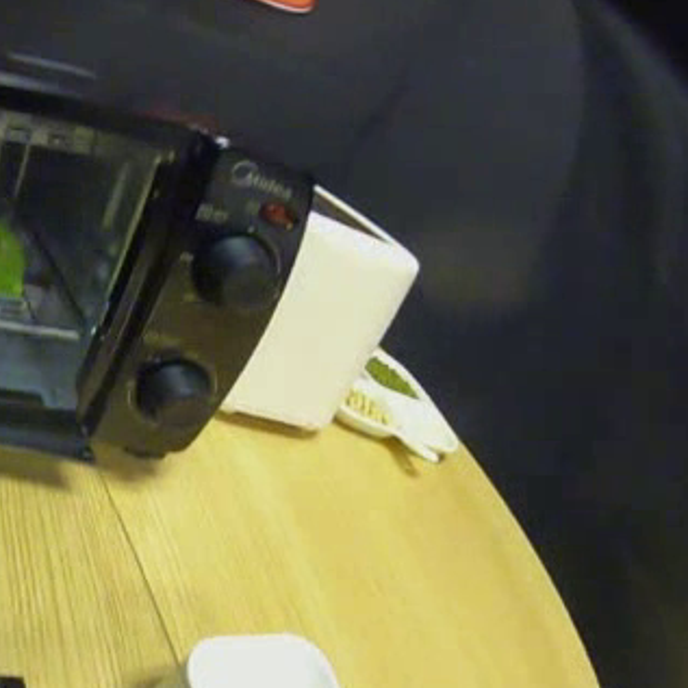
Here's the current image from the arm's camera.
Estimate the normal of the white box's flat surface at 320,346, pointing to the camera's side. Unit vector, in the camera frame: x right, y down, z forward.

[0.27, 0.56, -0.78]

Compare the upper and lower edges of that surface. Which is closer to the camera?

the upper edge

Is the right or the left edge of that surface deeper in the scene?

the right edge

